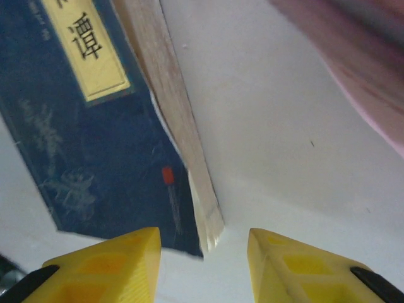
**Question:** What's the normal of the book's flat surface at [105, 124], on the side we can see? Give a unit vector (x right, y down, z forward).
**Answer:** x=-0.40, y=0.37, z=-0.84

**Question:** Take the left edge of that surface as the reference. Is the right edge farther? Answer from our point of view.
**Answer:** No.

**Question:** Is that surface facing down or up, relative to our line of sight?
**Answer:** Down.

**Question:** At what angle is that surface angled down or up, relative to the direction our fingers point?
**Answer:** Up by 3°.

